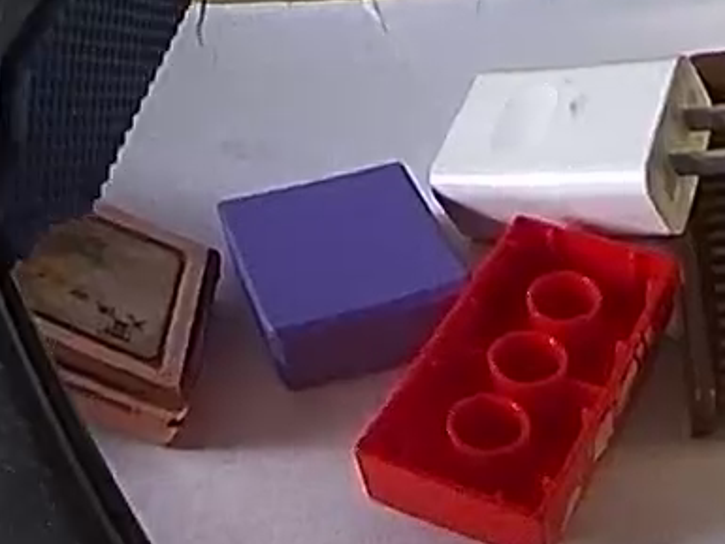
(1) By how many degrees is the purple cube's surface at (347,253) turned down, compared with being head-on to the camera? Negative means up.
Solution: -40
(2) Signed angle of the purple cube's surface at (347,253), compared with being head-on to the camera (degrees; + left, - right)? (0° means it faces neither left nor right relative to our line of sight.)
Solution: 9
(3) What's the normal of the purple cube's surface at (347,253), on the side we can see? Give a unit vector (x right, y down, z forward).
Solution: x=-0.11, y=-0.63, z=-0.77
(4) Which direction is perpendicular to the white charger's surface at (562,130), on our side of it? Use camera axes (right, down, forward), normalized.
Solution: x=-0.44, y=-0.61, z=-0.66
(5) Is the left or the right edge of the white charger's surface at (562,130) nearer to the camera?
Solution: the right edge
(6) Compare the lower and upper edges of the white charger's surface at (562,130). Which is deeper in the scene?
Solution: the upper edge
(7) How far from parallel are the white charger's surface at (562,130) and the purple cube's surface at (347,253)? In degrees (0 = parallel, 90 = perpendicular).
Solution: 20°
